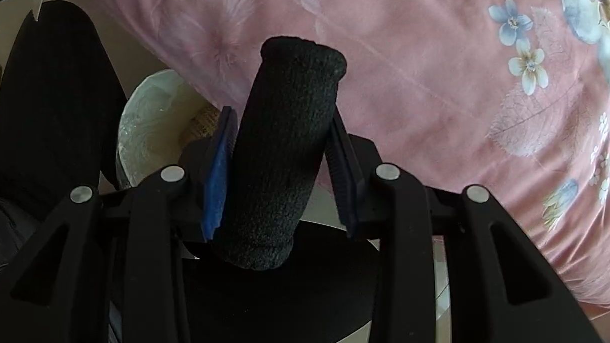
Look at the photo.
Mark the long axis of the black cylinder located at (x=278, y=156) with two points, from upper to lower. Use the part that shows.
(x=308, y=40) and (x=245, y=268)
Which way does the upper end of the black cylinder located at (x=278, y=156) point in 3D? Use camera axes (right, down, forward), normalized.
(0.26, -0.95, -0.19)
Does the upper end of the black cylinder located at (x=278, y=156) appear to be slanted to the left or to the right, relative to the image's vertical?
to the right
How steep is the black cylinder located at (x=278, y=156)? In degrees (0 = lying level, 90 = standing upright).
7 deg
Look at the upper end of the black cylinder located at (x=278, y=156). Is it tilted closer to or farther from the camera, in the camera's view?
closer to the camera
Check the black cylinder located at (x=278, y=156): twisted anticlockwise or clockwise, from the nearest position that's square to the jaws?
clockwise
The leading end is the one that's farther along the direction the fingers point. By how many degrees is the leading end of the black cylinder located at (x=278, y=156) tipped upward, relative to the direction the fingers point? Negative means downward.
64
